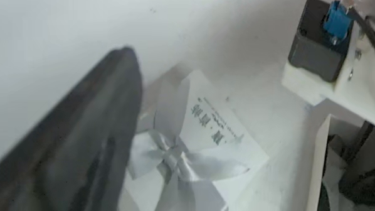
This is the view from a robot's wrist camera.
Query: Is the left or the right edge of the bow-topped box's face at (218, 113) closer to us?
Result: the left edge
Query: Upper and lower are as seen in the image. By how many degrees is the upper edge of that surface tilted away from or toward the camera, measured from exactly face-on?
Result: away from the camera by 31 degrees
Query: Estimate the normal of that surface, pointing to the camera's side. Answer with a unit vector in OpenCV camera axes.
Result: x=0.20, y=-0.51, z=-0.83
